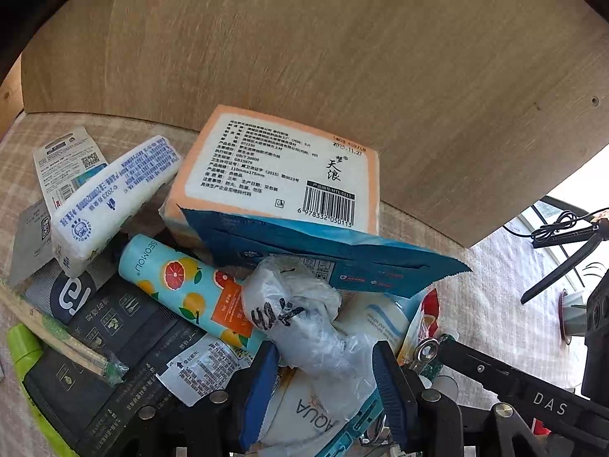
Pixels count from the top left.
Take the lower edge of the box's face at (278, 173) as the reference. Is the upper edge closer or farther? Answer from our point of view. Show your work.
Normal (right, down, forward): x=0.32, y=-0.41, z=-0.85
Result: farther

